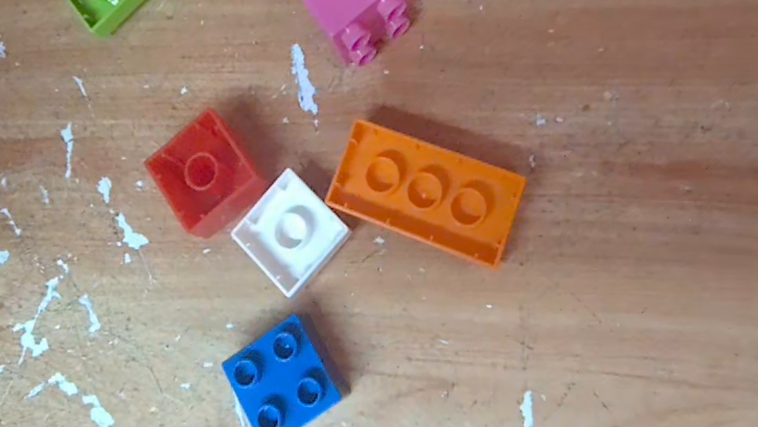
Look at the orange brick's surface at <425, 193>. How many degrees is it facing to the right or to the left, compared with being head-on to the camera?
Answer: 6° to the left.
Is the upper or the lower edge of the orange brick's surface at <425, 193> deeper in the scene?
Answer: The upper edge.
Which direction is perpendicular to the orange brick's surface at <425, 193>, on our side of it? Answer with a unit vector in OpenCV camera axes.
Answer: [-0.16, -0.15, -0.98]
